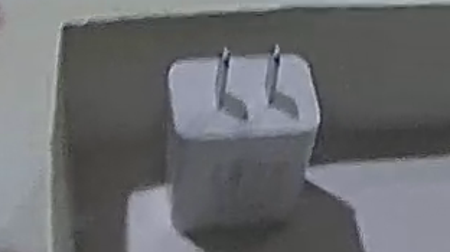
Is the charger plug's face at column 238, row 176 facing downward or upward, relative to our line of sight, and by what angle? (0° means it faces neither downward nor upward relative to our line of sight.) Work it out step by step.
Normal (right, down, forward): x=0.15, y=0.80, z=-0.58
Result: 57° downward
